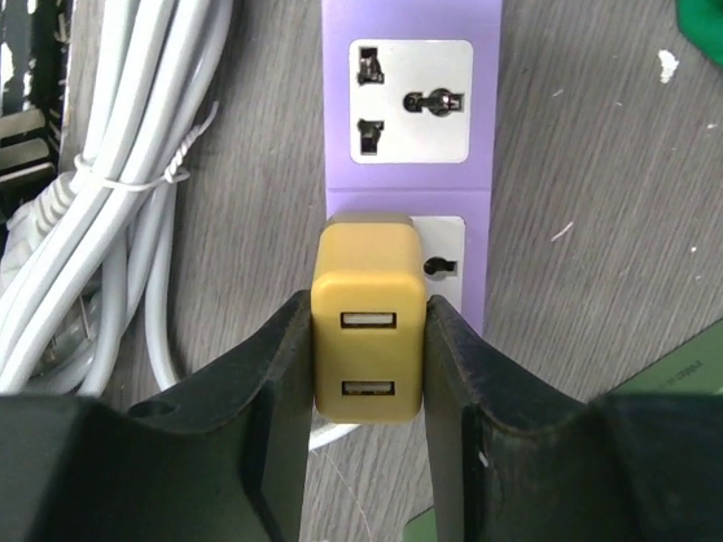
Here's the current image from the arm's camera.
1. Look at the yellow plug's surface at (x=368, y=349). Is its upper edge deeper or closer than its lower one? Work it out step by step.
Normal (right, down, forward): x=-0.02, y=0.31, z=-0.95
Result: closer
